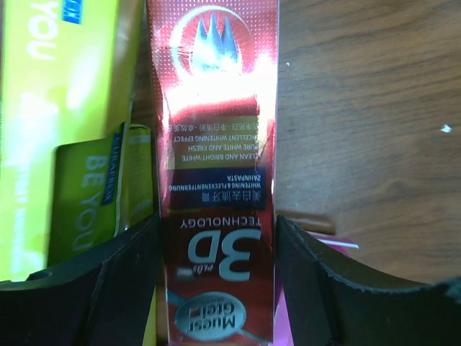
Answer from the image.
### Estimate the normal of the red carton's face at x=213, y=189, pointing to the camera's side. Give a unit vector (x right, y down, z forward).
(0.03, 0.12, -0.99)

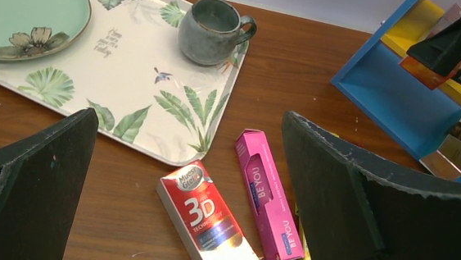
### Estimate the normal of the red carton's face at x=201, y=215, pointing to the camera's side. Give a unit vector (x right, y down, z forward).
(0.31, -0.45, -0.84)

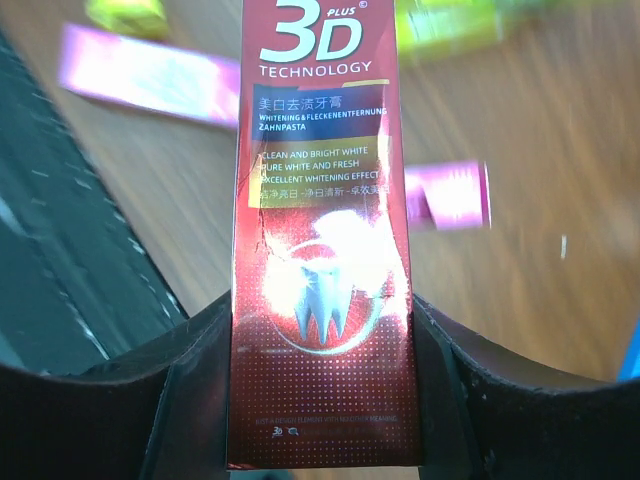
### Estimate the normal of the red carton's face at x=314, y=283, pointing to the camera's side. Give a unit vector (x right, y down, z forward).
(-0.04, -0.25, -0.97)

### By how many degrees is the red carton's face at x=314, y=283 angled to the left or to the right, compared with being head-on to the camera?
3 degrees to the left

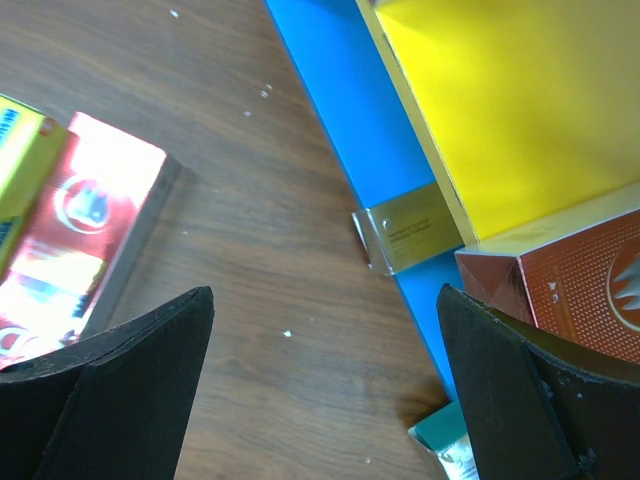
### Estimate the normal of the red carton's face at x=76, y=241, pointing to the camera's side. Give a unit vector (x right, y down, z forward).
(0.15, -0.01, -0.99)

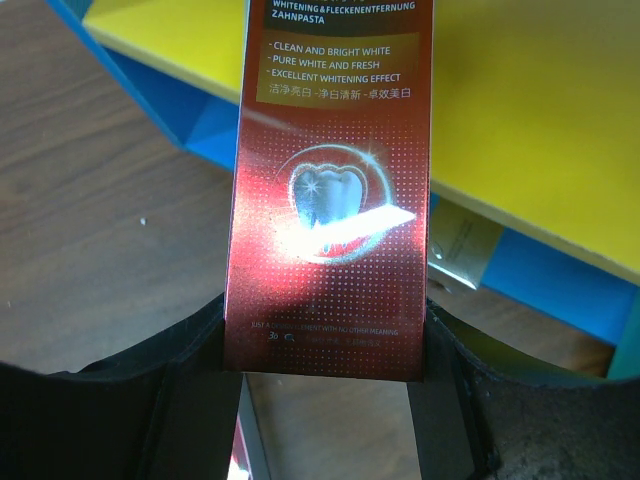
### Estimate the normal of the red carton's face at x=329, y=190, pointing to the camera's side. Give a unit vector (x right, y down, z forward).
(-0.06, -0.11, -0.99)

